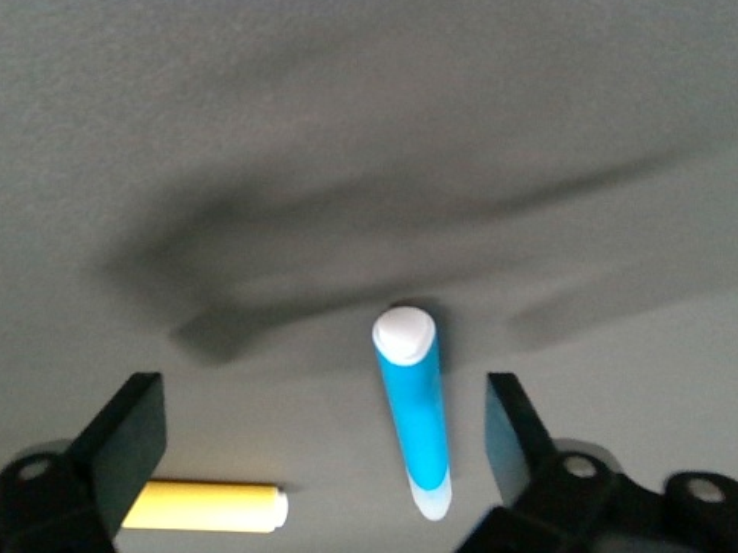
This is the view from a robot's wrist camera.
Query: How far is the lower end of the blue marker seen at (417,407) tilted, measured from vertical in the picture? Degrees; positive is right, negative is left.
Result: 9
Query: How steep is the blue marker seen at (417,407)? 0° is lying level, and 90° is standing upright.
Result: 2 deg
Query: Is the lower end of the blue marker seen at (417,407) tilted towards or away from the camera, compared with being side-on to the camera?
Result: away from the camera
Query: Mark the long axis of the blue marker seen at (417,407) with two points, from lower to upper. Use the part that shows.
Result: (435,520) and (400,306)
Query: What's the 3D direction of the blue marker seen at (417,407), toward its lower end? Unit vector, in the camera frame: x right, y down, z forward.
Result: (0.13, 0.61, 0.78)
